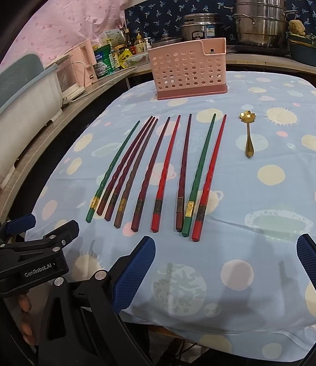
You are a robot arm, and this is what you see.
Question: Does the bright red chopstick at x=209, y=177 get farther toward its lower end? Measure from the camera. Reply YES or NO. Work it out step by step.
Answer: Ends: lower x=195, y=241; upper x=225, y=114
Axis, upper to lower (right, down, forward): (-0.34, 0.77, -0.54)
Result: NO

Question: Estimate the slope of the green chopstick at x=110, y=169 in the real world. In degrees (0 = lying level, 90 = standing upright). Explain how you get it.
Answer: Ends: upper x=139, y=120; lower x=87, y=222
Axis, lower to upper (right, down, forward): (0.23, -0.77, 0.59)
Up: (-0.34, -0.63, -0.70)
Result: 0°

